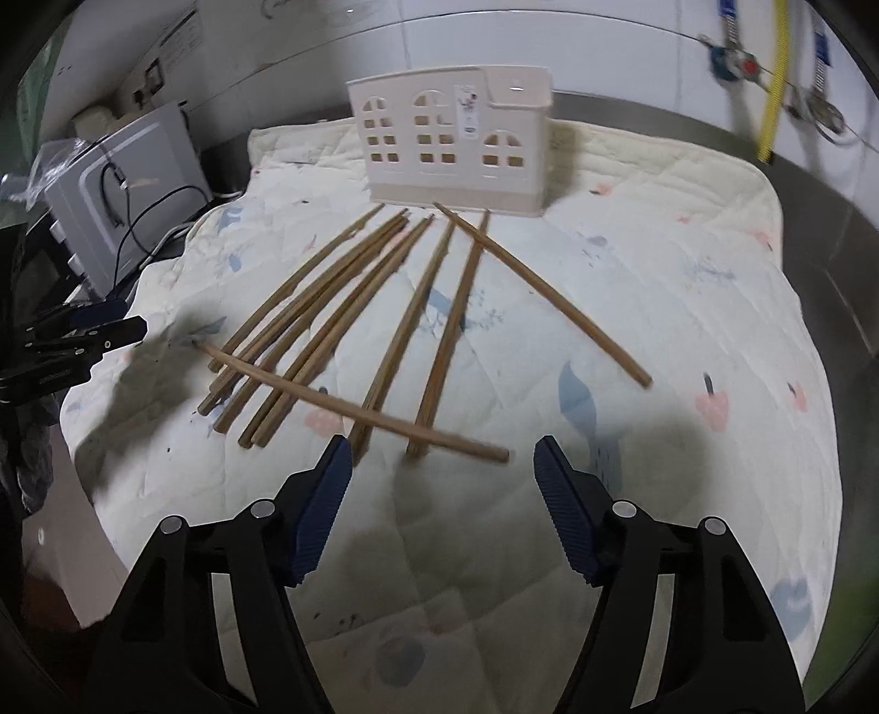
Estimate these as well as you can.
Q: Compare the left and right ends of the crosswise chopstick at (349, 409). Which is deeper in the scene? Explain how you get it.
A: Ends: left (195, 346); right (509, 459)
Axis, right to left (right, down, forward): x=-0.93, y=-0.22, z=0.30
Result: left
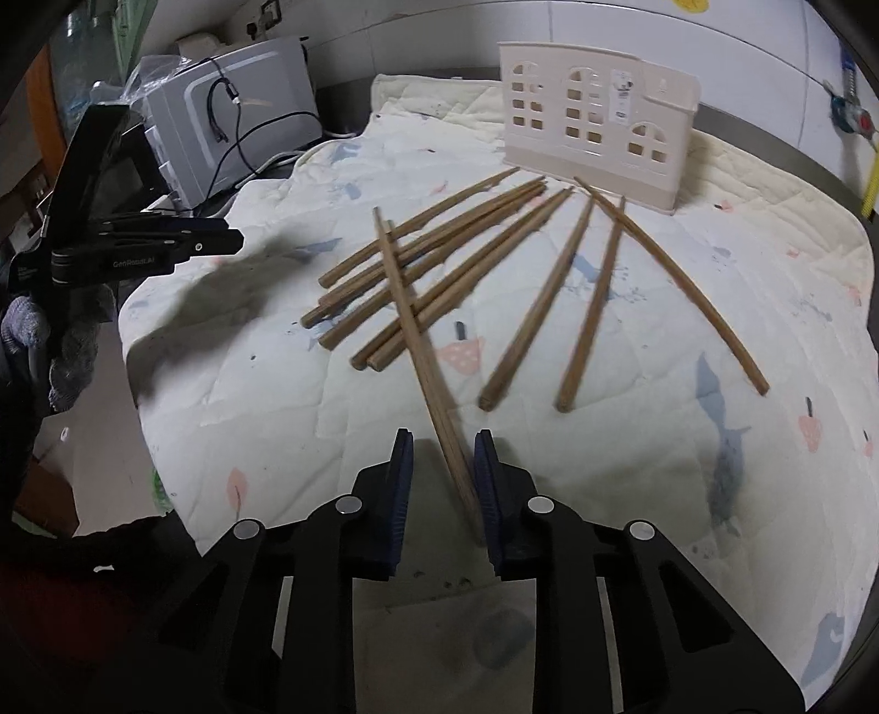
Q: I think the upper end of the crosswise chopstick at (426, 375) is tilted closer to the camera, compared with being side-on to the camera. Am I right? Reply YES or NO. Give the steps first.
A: Ends: upper (373, 208); lower (483, 539)
Axis, lower to upper (right, down, forward): x=-0.28, y=-0.73, z=0.63
Result: NO
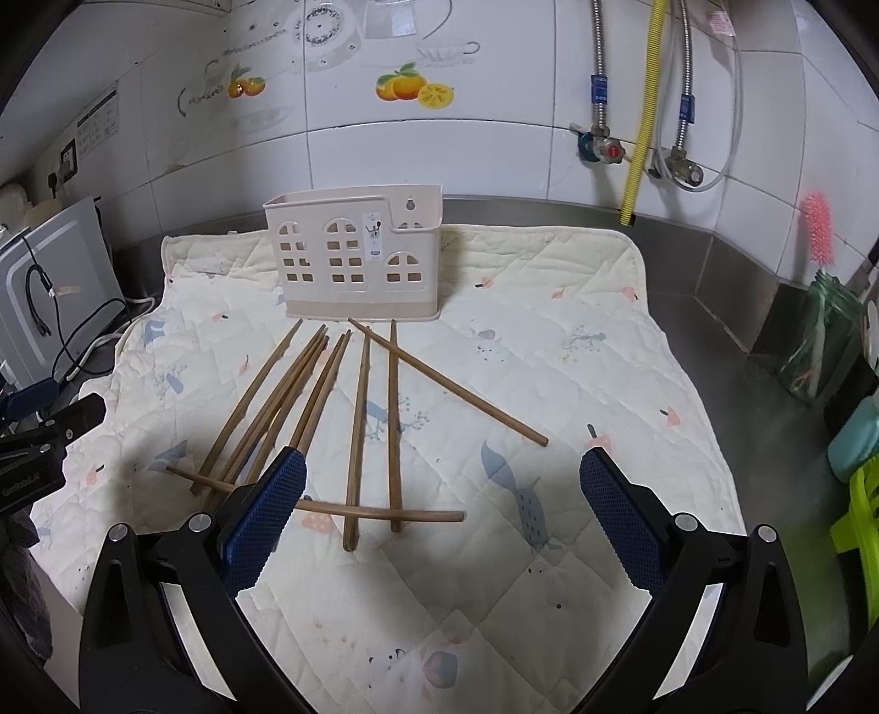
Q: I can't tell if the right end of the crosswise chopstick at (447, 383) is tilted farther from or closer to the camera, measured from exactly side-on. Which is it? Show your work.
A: Ends: right (547, 444); left (348, 320)
Axis, left to right (right, down, forward): x=0.75, y=0.45, z=-0.49
Result: closer
